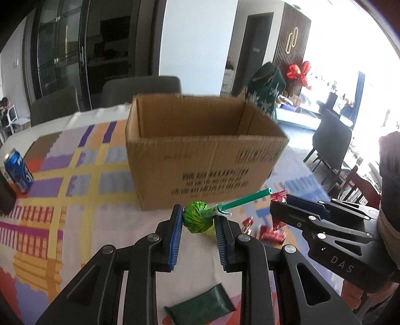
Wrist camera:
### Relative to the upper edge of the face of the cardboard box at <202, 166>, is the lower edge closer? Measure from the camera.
nope

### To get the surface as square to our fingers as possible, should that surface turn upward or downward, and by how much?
turn it upward by 33°

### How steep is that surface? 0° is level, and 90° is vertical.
88°

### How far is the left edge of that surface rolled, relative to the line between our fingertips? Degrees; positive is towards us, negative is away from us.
13

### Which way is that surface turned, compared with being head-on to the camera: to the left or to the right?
to the right

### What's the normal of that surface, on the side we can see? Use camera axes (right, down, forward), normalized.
(0.24, 0.70, -0.67)

